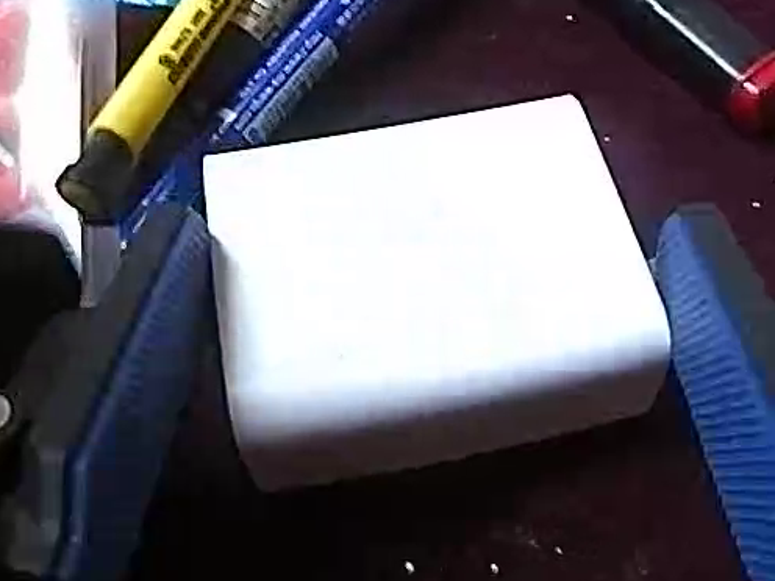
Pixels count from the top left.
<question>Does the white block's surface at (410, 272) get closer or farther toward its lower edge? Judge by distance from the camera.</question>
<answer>Closer</answer>
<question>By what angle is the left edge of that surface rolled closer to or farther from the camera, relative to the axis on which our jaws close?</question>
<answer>Farther by 1°</answer>
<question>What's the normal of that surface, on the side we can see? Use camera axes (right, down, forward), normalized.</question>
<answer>(-0.06, -0.49, -0.87)</answer>
